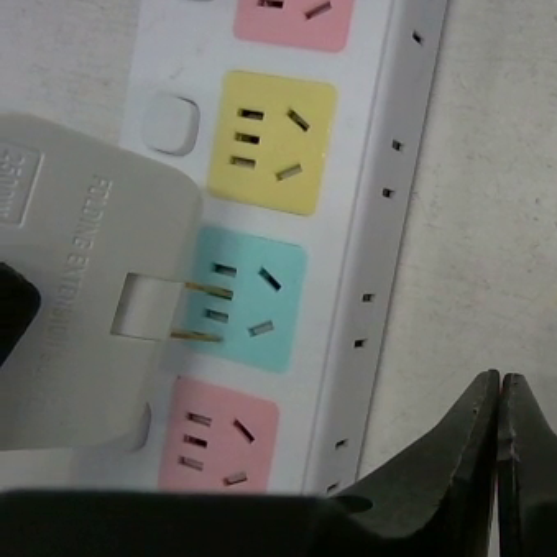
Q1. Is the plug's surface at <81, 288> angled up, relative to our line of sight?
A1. no

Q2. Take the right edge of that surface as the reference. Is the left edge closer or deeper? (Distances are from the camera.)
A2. closer

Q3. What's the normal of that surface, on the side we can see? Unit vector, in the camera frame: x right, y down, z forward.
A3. x=0.75, y=0.16, z=-0.64

